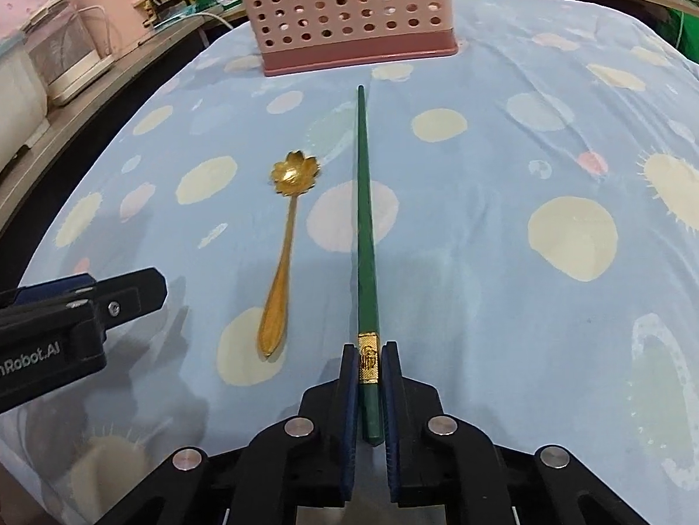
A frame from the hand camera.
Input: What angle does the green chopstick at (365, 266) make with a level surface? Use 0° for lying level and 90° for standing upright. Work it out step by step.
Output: Ends: upper (360, 85); lower (372, 446)
Axis, lower to upper (right, down, forward): (0.00, -0.78, 0.62)
Up: (-0.22, -0.57, -0.79)
Result: 2 deg
